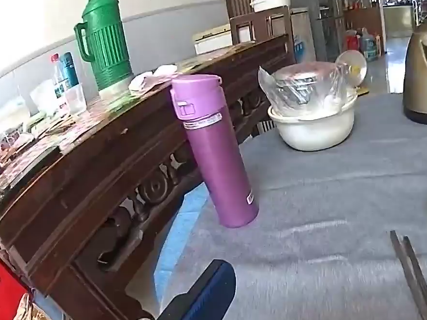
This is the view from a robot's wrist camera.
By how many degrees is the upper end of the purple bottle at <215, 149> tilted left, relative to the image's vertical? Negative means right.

18

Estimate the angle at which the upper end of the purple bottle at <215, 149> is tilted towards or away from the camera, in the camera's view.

Towards by 21 degrees

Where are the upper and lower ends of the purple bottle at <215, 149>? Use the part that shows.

<193, 70> and <244, 225>

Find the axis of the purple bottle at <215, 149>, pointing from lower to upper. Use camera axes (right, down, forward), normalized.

(-0.33, -0.87, -0.36)

